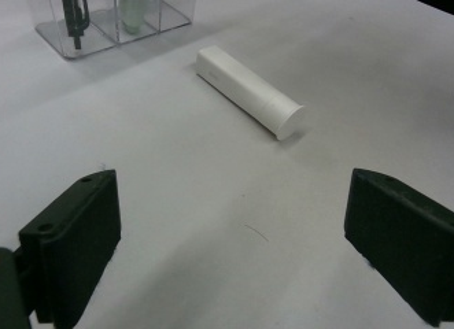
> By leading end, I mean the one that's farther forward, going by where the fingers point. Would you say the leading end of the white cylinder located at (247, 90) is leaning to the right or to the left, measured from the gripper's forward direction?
left
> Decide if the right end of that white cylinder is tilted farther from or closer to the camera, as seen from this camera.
closer
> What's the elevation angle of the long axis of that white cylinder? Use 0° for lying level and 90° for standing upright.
3°
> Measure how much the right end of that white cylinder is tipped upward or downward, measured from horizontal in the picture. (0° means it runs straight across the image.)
down by 37°
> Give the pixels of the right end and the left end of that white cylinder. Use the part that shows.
(297, 127) and (197, 53)
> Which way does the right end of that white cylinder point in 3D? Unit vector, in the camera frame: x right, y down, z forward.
x=0.66, y=0.63, z=-0.41
